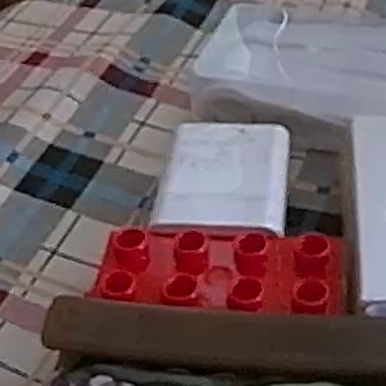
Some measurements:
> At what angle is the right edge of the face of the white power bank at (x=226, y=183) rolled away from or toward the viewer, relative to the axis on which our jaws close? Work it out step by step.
Normal (right, down, forward): (-0.06, -0.76, -0.65)
Line between the fingertips: (1.00, 0.00, 0.01)
Result: Toward by 4 degrees
